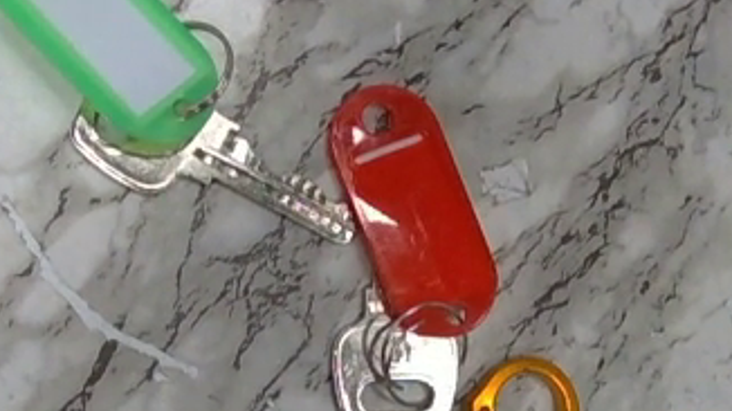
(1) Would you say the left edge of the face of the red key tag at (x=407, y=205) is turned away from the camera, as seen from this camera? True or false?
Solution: False.
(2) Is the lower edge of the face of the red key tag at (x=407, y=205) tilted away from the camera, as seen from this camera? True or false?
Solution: False.
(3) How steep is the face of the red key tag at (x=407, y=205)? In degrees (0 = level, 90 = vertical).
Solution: 8 deg.
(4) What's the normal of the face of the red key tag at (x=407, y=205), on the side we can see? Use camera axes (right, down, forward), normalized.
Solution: x=0.24, y=-0.21, z=-0.95
